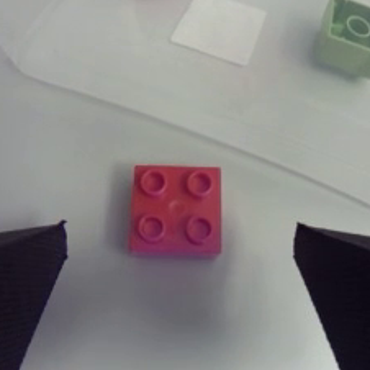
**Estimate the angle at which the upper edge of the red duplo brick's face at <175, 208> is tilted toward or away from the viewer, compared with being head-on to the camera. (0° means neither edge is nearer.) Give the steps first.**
Normal (right, down, forward): x=0.04, y=-0.27, z=-0.96
Result: 12° away from the viewer

